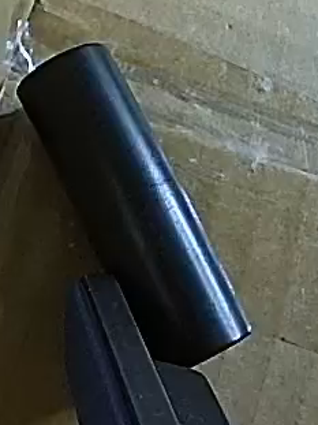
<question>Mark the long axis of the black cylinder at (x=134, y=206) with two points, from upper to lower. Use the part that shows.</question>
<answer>(x=54, y=56) and (x=210, y=357)</answer>
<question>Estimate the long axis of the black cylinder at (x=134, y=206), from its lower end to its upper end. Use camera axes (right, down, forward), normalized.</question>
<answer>(-0.47, -0.88, 0.08)</answer>
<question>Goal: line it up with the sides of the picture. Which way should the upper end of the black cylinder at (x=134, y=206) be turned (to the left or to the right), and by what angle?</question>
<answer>turn it 27 degrees right</answer>
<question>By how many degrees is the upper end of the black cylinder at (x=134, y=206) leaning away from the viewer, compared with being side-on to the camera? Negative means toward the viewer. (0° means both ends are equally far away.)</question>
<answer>6</answer>
